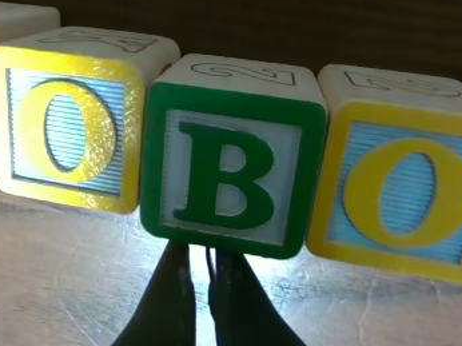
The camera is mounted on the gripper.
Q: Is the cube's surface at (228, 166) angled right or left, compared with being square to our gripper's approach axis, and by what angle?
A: Left by 9°.
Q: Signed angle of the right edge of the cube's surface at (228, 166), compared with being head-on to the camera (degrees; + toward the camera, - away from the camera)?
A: 5
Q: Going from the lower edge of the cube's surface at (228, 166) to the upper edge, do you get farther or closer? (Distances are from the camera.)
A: Closer.
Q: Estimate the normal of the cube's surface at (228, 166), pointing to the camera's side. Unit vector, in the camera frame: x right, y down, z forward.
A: (-0.08, 0.40, -0.91)
